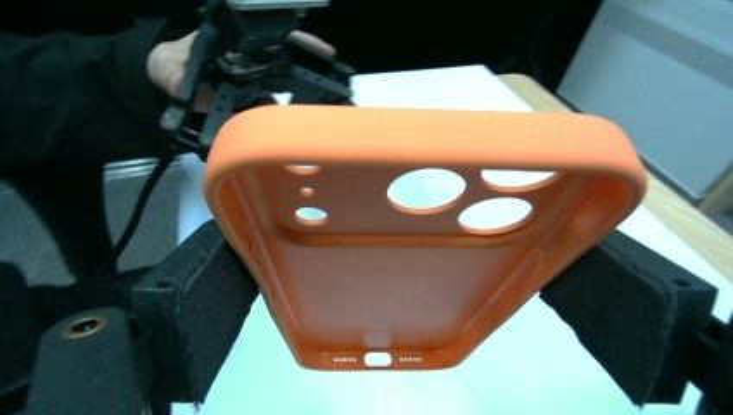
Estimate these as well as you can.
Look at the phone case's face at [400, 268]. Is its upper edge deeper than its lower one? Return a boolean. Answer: False
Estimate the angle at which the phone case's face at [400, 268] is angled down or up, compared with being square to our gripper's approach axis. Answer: 36° down
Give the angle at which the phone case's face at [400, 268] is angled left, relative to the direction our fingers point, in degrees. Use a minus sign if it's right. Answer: 0
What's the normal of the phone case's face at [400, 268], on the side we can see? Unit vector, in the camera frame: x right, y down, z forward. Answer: (0.00, 0.80, -0.60)
